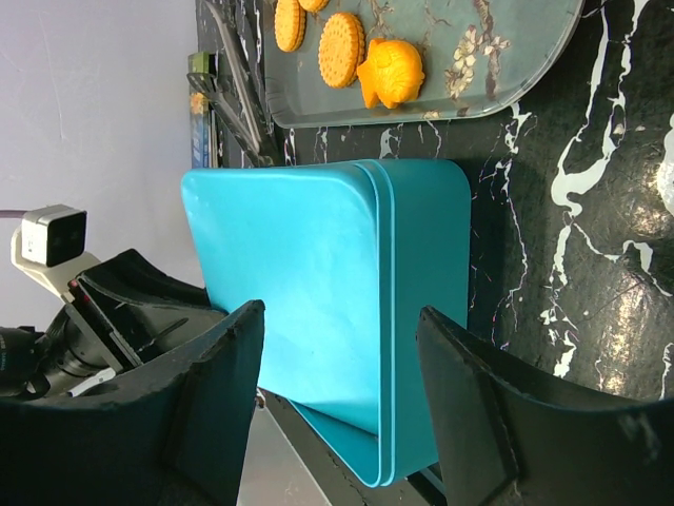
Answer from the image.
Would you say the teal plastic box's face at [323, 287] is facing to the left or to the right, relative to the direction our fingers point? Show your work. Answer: Normal (right, down, forward): (-0.64, 0.38, -0.66)
Fingers: (0.00, -0.76, 0.65)
Result: Left
